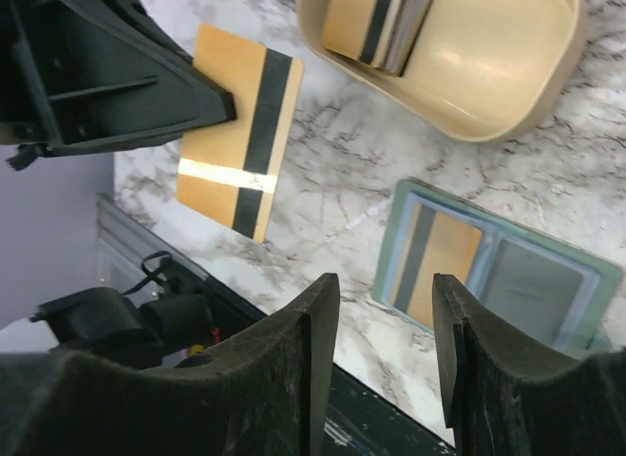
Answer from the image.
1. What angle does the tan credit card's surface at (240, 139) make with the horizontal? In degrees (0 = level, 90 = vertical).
19 degrees
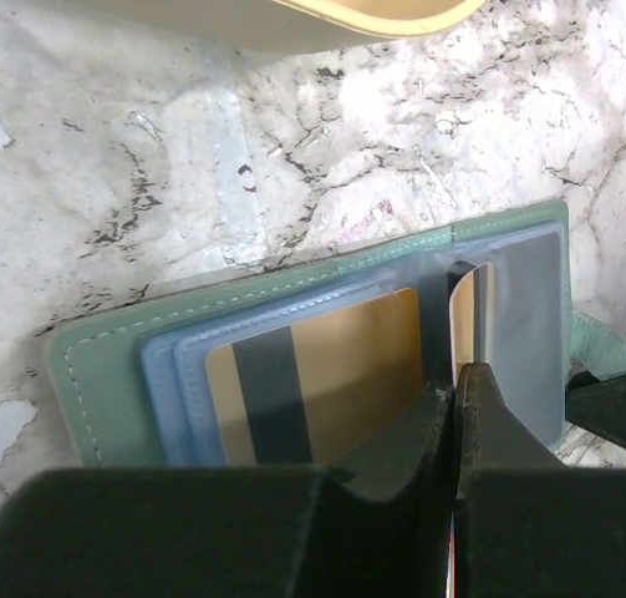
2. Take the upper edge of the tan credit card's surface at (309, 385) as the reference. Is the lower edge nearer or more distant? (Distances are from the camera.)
more distant
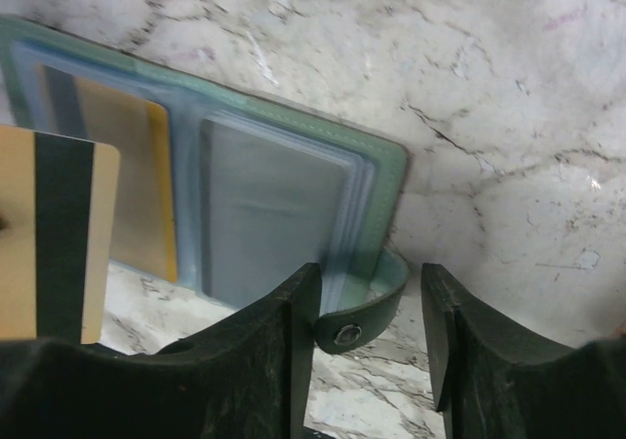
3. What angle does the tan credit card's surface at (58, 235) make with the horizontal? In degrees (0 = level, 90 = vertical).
42 degrees
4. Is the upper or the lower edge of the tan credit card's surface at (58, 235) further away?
lower
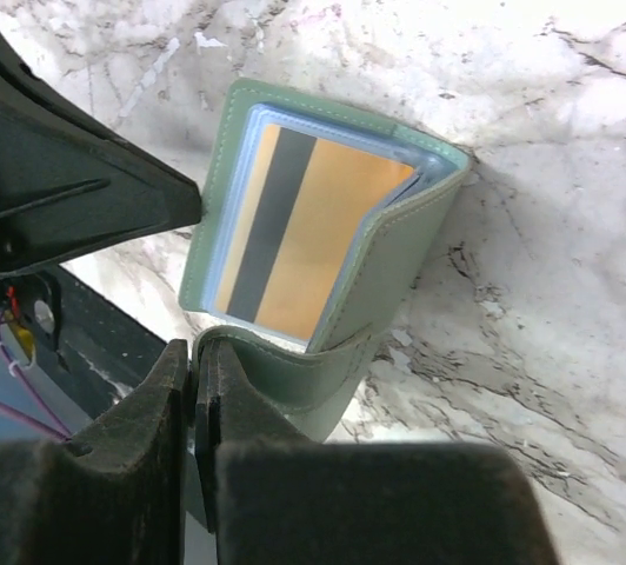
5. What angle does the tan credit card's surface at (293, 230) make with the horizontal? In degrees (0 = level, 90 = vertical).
19 degrees
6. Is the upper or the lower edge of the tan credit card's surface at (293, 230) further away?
lower
